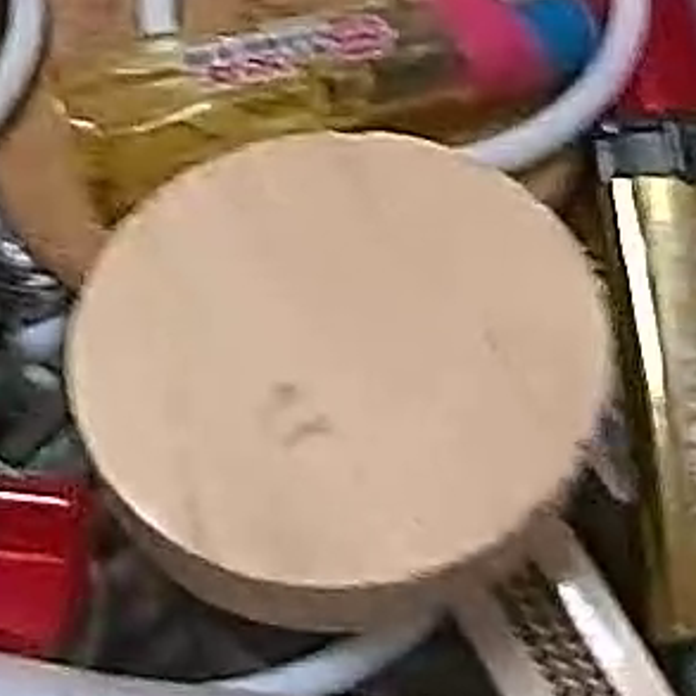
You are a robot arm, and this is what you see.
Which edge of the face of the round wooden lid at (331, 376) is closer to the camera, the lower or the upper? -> The lower edge
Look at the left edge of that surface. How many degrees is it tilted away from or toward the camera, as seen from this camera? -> 0 degrees
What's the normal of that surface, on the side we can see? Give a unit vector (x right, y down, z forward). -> [0.01, -0.50, -0.86]
